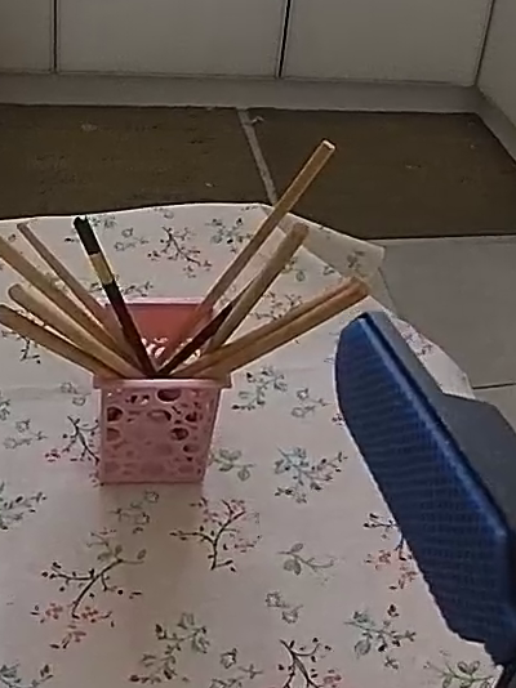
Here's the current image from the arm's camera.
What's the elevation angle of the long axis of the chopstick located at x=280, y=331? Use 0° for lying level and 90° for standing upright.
54 degrees
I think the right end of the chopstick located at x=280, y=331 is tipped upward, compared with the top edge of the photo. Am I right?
Yes
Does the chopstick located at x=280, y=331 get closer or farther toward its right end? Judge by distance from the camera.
Closer
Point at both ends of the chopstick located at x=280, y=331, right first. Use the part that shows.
x=366, y=283 and x=193, y=376
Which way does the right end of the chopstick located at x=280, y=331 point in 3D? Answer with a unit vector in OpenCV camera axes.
[0.63, -0.32, -0.71]
